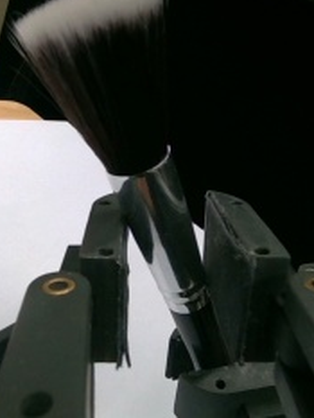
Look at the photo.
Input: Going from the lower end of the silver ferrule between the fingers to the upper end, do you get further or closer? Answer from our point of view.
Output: Closer.
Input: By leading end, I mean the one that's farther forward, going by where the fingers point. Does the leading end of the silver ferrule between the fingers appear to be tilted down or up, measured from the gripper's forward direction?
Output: Down.
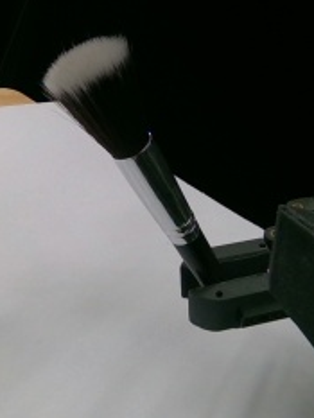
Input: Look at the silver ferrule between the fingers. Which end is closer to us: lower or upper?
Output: The upper end.
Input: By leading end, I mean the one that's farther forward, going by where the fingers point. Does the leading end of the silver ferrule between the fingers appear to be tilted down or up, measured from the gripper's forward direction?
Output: Down.
